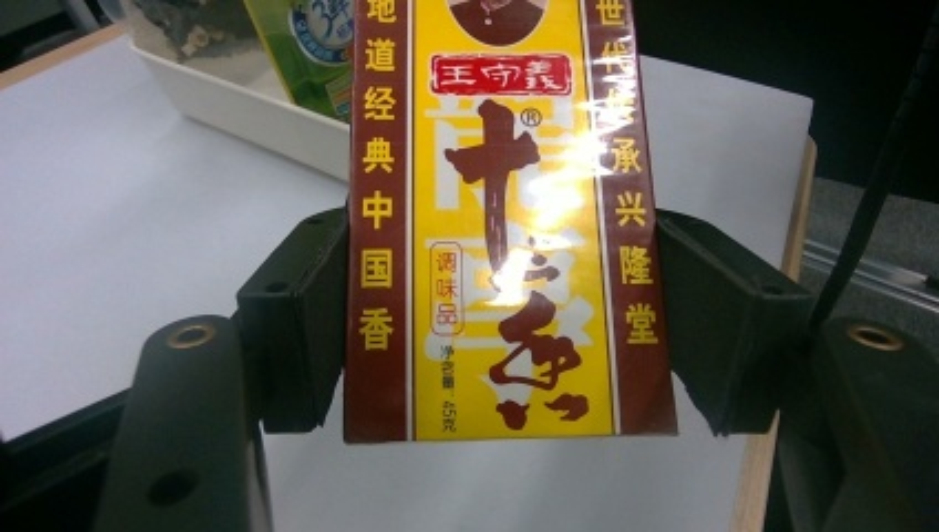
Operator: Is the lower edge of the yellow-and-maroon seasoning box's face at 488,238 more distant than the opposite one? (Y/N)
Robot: N
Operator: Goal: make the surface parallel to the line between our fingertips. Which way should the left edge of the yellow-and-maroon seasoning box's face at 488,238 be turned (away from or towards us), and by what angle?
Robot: Turn it 2° away from us.
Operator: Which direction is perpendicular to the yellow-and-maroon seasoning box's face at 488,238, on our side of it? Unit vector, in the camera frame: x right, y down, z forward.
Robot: x=0.04, y=-0.22, z=-0.98
